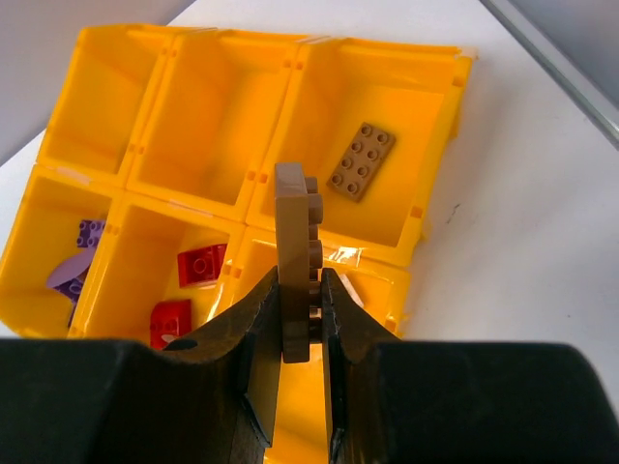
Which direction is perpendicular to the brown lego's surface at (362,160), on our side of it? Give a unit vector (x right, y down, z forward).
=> (-0.37, -0.16, -0.91)
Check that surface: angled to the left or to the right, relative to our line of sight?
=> To the left
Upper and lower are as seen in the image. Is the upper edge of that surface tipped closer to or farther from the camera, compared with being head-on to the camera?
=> Farther from the camera
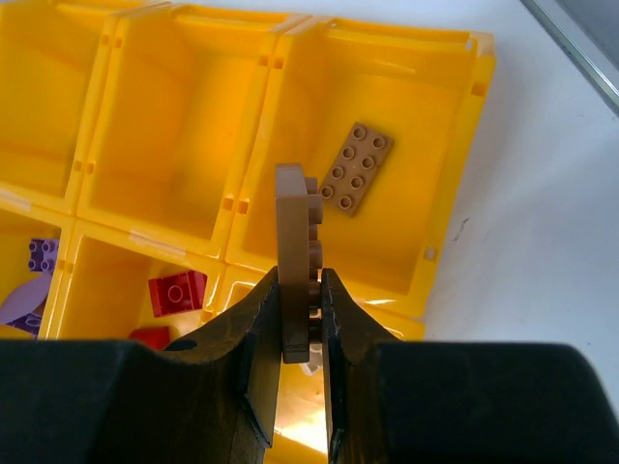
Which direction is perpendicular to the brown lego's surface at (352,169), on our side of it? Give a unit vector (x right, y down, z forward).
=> (-0.29, -0.03, -0.96)
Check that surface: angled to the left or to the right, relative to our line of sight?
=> To the left
